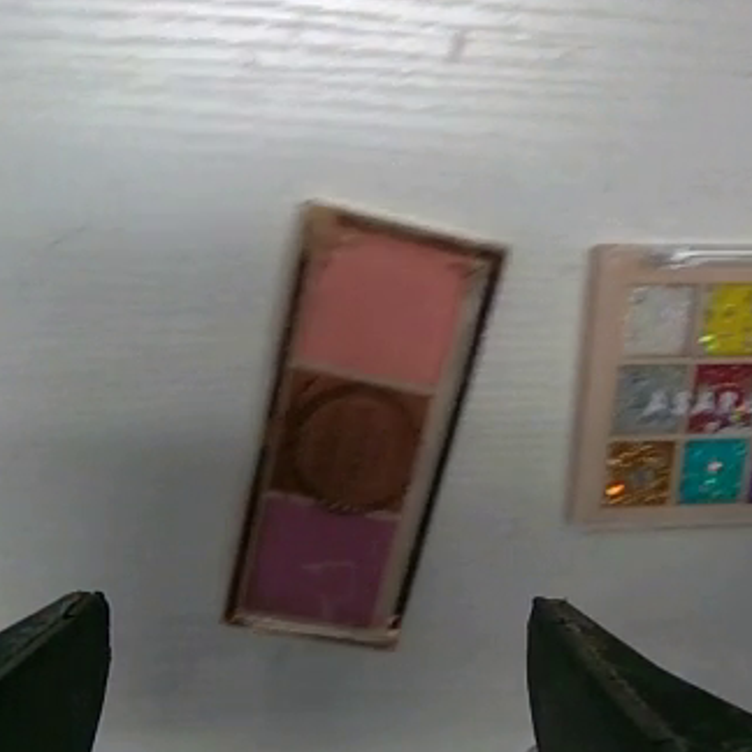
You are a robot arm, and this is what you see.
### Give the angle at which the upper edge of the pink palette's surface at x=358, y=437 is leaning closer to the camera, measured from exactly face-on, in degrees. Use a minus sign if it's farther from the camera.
17

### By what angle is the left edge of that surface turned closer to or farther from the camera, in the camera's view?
closer to the camera by 5°

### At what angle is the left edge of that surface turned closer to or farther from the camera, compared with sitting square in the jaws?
closer to the camera by 5°

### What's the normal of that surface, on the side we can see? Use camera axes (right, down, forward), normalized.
(0.10, 0.23, -0.97)

